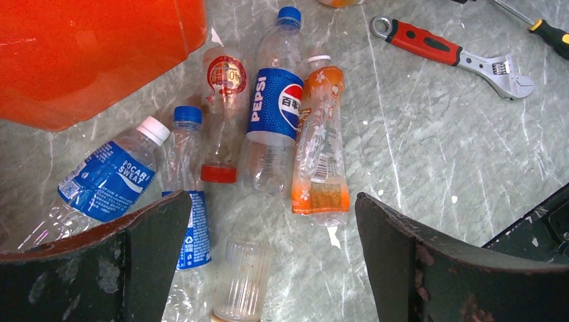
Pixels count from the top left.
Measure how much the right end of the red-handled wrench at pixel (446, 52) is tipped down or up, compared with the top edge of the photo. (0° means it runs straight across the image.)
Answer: 21° down
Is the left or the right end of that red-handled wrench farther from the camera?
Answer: the right end
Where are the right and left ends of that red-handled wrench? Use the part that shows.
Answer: (536, 86) and (370, 22)
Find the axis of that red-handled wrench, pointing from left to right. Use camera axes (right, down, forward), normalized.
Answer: [0.95, 0.31, 0.09]
